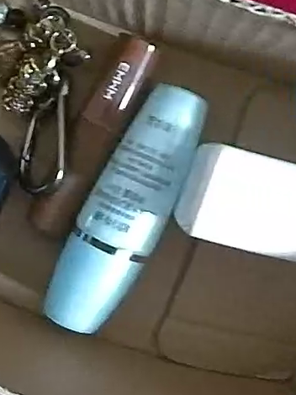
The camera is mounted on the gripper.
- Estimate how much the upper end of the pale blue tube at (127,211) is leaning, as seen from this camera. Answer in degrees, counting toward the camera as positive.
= 5
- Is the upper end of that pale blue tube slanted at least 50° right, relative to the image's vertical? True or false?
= False
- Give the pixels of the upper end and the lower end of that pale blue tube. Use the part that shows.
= (184,88) and (66,328)
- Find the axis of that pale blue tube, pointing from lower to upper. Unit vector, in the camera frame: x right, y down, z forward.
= x=0.41, y=-0.91, z=-0.04
